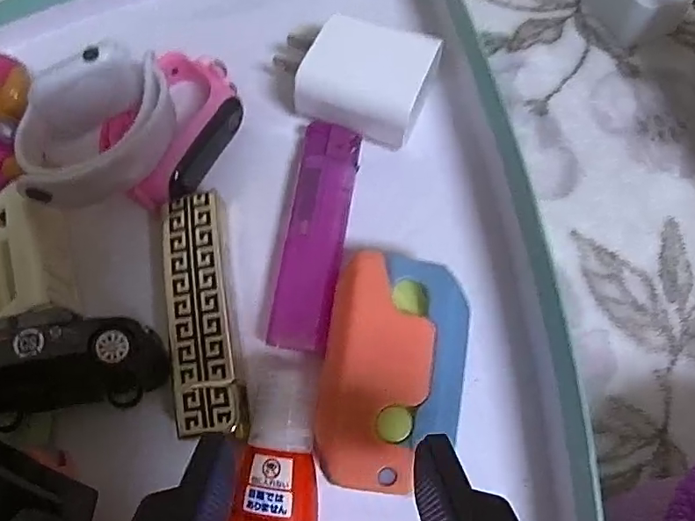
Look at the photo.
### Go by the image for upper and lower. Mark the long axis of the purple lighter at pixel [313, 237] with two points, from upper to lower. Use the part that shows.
[334, 123] and [293, 350]

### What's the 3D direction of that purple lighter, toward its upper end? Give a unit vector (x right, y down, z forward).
x=0.15, y=-0.95, z=0.29

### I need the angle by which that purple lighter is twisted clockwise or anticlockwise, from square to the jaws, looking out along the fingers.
10 degrees clockwise

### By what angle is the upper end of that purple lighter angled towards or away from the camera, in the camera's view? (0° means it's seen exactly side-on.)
19 degrees away

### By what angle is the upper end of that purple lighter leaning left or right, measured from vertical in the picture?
10 degrees right

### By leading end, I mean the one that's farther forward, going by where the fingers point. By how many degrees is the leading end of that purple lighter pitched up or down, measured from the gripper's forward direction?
63 degrees up

